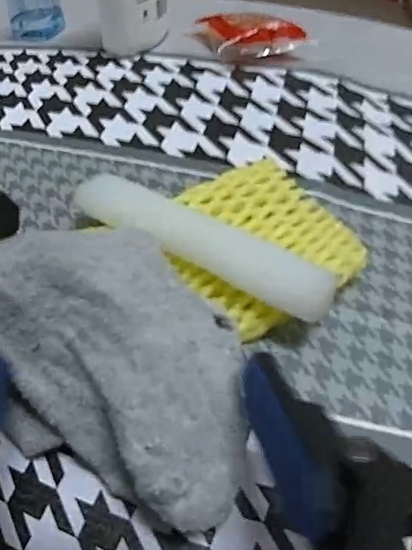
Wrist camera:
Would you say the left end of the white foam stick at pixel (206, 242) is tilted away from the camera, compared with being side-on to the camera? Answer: yes
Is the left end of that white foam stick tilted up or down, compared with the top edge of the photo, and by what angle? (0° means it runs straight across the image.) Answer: 27 deg up
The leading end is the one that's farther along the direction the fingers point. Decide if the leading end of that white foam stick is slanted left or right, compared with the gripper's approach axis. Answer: left
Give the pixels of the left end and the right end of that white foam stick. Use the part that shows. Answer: (81, 179) and (330, 306)
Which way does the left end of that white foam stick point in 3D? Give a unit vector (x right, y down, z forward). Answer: x=-0.82, y=-0.45, z=0.35
